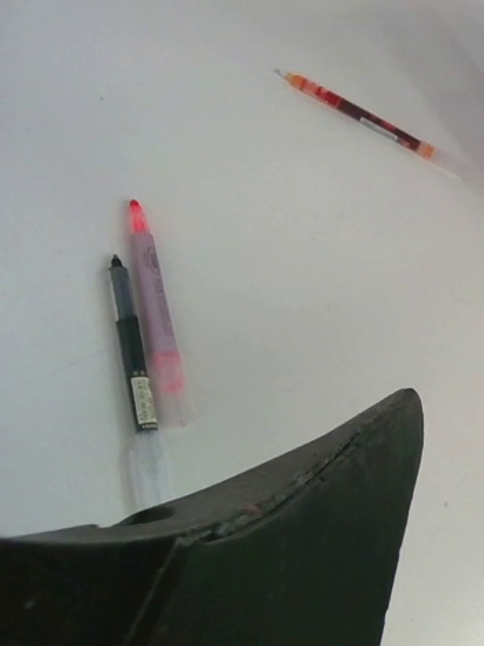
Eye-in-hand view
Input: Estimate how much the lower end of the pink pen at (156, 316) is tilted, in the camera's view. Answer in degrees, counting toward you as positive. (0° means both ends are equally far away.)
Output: 25
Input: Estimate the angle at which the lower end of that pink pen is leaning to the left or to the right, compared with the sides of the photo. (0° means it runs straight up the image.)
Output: 11° to the right
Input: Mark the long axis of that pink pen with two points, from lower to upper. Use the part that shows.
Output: (177, 426) and (134, 200)
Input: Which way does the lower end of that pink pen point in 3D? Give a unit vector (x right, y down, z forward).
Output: [0.18, 0.90, -0.39]
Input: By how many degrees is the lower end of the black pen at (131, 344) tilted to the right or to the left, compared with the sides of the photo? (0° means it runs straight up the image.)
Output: 11° to the right
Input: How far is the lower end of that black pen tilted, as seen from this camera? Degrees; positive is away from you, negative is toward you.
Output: -26
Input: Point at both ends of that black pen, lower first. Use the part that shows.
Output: (148, 431) and (114, 255)
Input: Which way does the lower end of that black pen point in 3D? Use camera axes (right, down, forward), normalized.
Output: [0.19, 0.88, -0.43]
